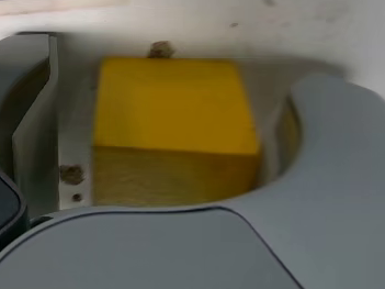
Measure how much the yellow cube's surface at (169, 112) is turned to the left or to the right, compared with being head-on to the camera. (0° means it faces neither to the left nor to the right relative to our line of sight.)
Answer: To the right by 8 deg
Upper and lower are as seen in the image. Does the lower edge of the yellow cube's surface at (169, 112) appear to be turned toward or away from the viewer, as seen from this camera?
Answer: Toward the viewer
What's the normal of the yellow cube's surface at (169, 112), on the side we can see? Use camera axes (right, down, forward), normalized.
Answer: x=0.13, y=-0.70, z=-0.71
